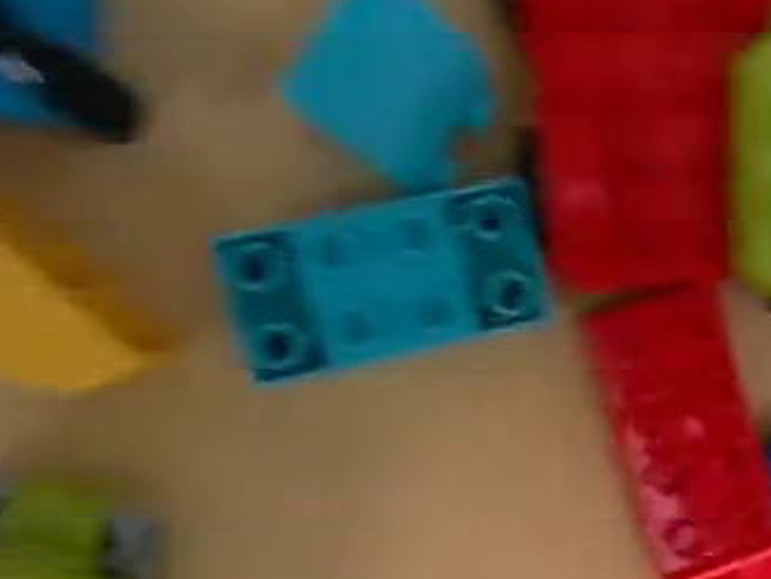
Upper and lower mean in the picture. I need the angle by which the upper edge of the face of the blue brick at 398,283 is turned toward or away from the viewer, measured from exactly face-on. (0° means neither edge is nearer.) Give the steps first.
Normal (right, down, forward): [-0.03, 0.01, -1.00]
Result: 0 degrees

